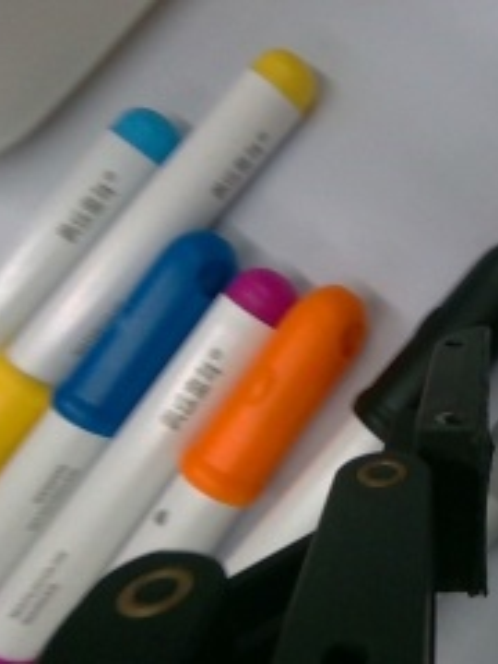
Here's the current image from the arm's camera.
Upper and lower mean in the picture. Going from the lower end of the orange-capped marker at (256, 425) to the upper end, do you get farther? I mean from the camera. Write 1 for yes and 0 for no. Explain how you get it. Ends: upper (351, 293); lower (143, 581)
Axis, lower to upper (right, down, forward): (0.56, -0.82, -0.11)
Result: 0
